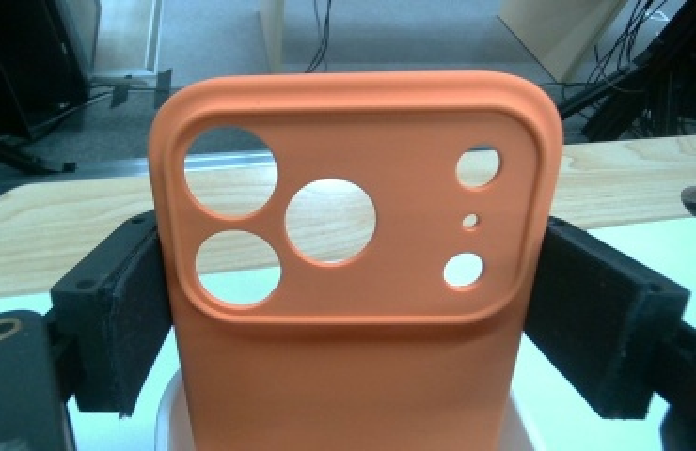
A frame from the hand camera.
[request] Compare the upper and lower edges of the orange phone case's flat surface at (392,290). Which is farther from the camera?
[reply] Lower.
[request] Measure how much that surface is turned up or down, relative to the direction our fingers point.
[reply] Down by 5°.
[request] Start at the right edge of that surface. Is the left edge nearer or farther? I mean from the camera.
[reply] Nearer.
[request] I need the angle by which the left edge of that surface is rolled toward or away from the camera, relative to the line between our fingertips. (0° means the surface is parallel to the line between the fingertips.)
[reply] Away by 1°.
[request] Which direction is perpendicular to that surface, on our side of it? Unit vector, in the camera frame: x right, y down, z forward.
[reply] (0.11, 0.38, -0.92)
